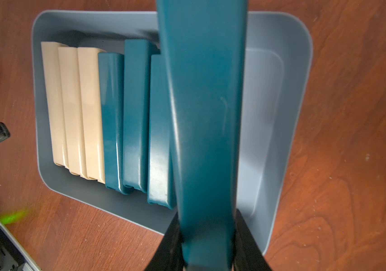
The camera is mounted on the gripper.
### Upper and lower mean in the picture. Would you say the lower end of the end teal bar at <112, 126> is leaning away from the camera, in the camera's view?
Yes

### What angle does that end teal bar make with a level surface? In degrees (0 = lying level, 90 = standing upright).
1°

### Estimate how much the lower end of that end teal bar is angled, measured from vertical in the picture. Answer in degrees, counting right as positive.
1

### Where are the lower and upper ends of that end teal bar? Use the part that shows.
<114, 197> and <111, 52>

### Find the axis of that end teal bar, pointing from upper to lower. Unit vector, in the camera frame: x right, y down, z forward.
x=-0.08, y=0.98, z=0.19

